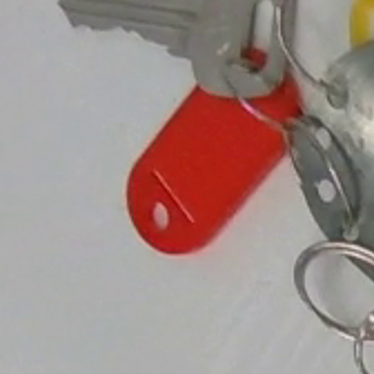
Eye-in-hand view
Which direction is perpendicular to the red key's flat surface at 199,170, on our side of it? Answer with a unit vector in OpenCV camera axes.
x=-0.65, y=0.00, z=-0.76
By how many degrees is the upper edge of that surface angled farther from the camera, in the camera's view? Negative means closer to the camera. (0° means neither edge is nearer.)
1
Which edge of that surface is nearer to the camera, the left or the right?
right
